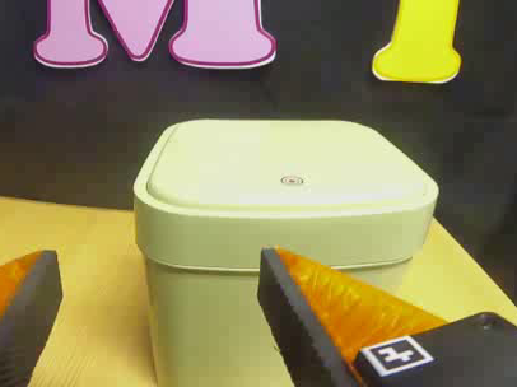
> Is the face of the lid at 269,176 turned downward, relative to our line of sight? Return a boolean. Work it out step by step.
Normal (right, down, forward): x=0.06, y=-0.89, z=-0.46
Result: false
